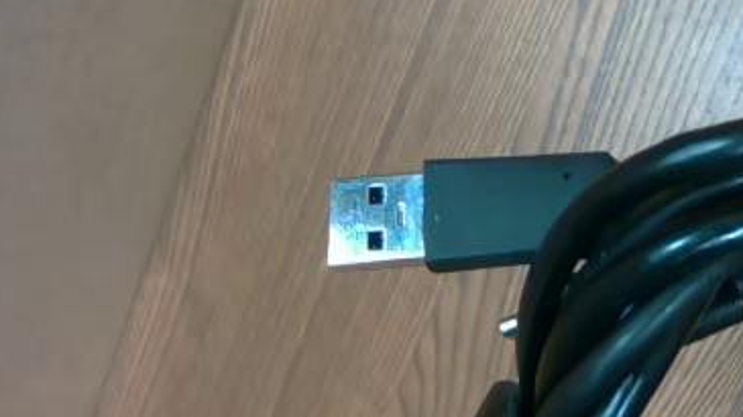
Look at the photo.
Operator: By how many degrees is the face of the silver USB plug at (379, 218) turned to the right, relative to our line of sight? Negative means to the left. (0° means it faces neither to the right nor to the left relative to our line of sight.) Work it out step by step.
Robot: Normal (right, down, forward): [-0.32, -0.07, -0.94]
Result: -18
